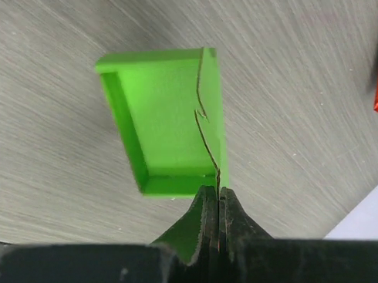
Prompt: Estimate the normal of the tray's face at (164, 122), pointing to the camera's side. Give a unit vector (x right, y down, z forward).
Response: (-0.16, 0.60, -0.78)

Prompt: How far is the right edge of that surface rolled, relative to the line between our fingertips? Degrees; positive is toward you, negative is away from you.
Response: 5

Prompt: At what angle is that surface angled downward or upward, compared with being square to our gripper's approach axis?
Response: 10° upward

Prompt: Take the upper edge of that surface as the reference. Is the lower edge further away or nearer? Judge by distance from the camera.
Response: further away

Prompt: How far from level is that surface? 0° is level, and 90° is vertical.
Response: 34°

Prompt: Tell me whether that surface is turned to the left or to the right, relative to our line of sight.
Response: to the left

